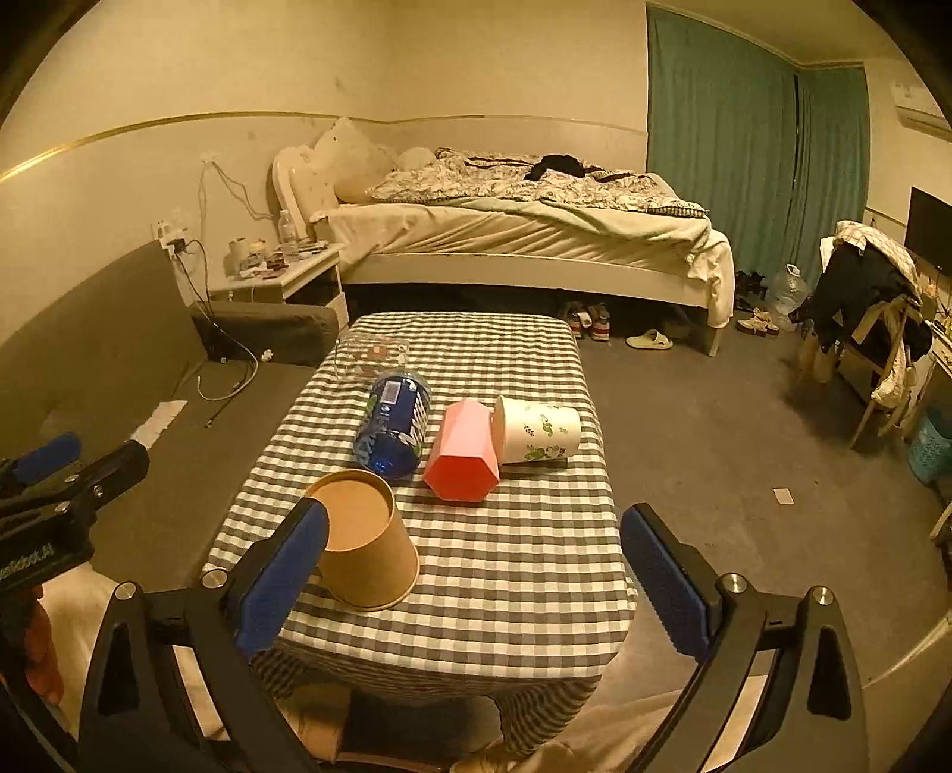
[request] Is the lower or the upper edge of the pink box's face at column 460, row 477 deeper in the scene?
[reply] Lower
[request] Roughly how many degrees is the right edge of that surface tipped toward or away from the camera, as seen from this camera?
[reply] Toward by 4°
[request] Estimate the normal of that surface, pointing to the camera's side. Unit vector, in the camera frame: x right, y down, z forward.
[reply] (-0.02, 0.50, -0.86)
